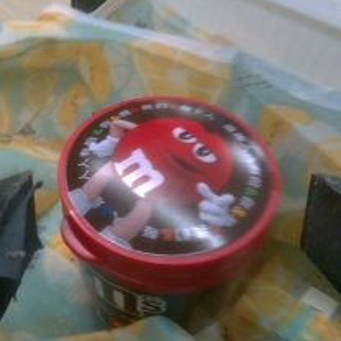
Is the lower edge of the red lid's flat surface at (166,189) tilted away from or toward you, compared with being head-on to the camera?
toward

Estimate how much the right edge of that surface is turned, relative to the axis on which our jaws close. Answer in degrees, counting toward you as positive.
0

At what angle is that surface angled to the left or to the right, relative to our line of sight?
5° right

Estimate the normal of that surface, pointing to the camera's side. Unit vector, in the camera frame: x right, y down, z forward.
[0.08, -0.59, -0.80]

